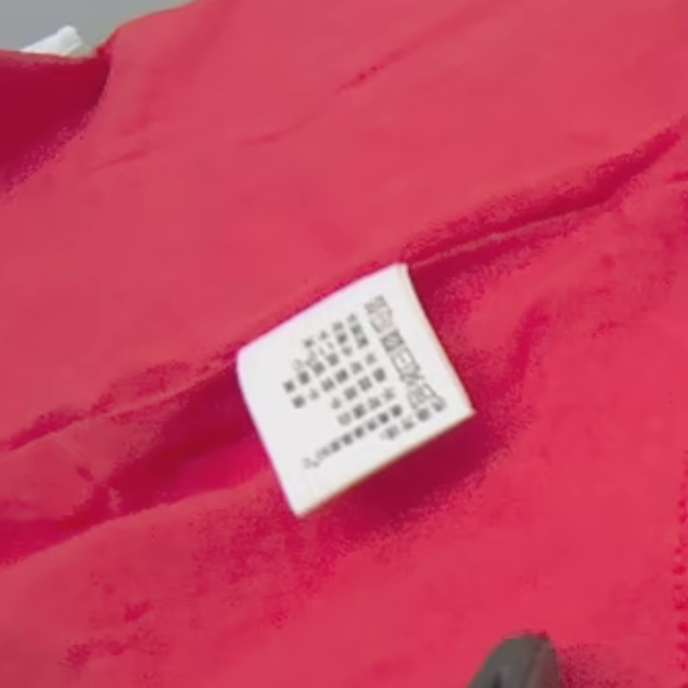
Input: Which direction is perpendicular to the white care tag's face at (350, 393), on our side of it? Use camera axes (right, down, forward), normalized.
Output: [-0.53, -0.45, -0.72]
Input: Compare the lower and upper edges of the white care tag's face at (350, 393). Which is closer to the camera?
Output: the lower edge
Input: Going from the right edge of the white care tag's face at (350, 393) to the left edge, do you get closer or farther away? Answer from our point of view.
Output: farther away
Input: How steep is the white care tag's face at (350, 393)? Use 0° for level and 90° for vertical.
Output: 14 degrees
